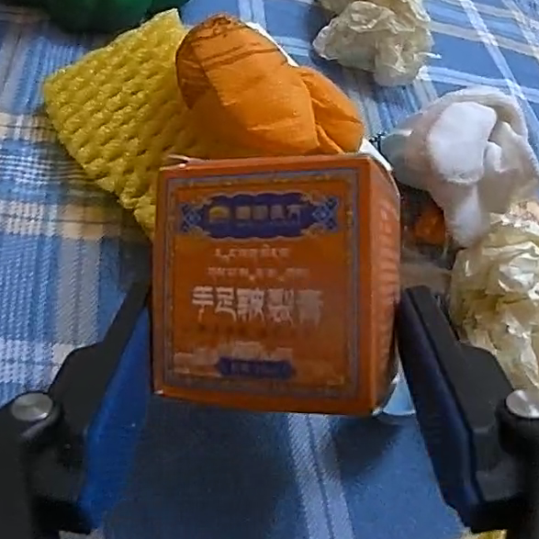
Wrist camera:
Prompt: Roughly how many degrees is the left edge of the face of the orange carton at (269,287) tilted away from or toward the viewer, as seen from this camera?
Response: away from the viewer by 18 degrees

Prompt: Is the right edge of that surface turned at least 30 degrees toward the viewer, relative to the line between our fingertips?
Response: nope

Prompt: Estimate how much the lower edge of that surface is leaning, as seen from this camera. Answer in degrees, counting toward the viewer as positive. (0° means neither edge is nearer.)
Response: -2

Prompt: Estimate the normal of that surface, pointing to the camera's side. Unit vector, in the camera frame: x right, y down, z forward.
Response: x=-0.32, y=0.00, z=-0.95

